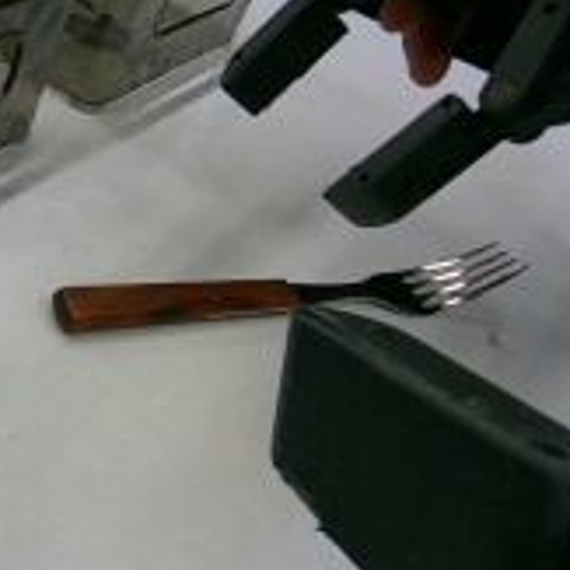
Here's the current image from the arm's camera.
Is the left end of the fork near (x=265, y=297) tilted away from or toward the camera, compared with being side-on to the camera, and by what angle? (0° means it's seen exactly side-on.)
Toward by 46 deg.
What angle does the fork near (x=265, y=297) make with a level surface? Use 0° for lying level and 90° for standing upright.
3 deg.
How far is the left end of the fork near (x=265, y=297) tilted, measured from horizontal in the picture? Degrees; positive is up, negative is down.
-3
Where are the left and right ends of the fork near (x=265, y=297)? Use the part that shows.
(x=54, y=309) and (x=528, y=282)
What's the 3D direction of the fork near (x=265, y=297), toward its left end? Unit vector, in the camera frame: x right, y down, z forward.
(-0.72, 0.04, -0.70)
